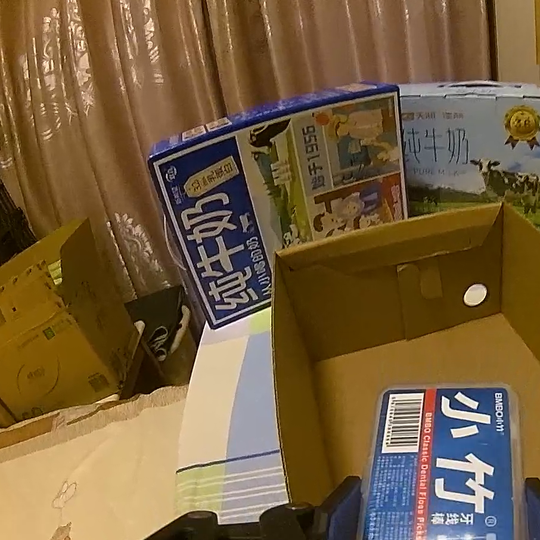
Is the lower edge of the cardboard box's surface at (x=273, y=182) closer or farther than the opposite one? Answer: farther
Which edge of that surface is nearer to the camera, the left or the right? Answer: the left edge
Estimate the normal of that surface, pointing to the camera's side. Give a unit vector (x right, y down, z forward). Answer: (0.22, 0.41, -0.88)
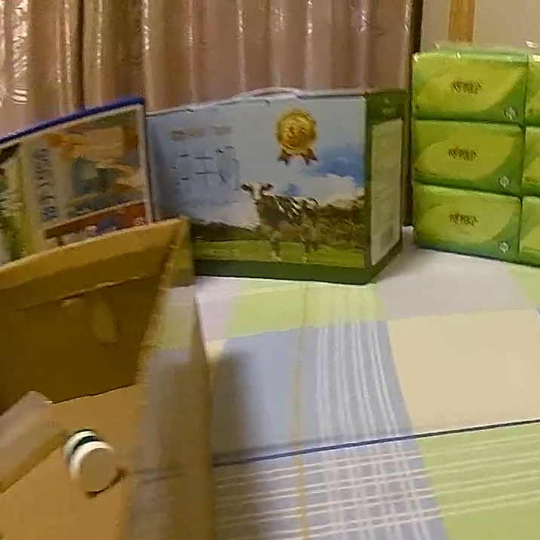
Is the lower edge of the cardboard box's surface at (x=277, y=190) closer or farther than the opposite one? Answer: farther
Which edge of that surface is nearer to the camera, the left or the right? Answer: the right edge
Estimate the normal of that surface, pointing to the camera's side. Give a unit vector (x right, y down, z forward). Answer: (-0.47, 0.35, -0.81)
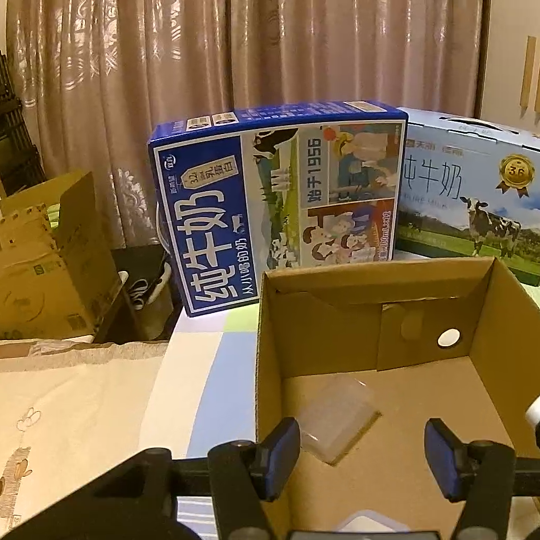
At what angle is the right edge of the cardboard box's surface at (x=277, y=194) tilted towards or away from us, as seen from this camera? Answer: away from us by 12°
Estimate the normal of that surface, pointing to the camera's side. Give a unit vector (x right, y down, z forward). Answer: (0.20, 0.52, -0.83)
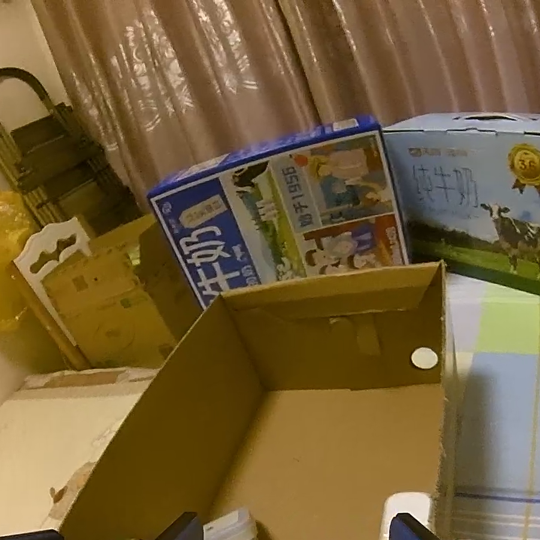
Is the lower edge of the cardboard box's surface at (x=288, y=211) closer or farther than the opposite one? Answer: farther
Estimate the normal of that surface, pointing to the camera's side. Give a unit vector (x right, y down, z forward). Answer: (-0.12, 0.44, -0.89)
